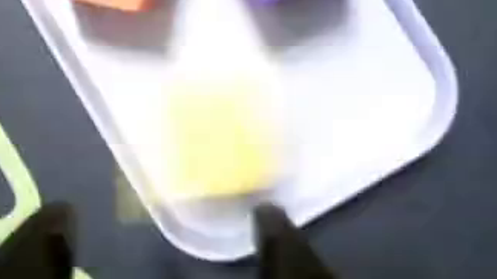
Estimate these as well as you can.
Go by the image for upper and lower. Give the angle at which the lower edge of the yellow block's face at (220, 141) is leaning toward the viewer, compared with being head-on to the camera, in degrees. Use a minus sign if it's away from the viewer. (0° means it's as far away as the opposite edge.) -15
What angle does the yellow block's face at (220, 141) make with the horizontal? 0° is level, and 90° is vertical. 1 degree
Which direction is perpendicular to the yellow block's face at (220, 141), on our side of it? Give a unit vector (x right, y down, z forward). [0.03, 0.26, -0.97]
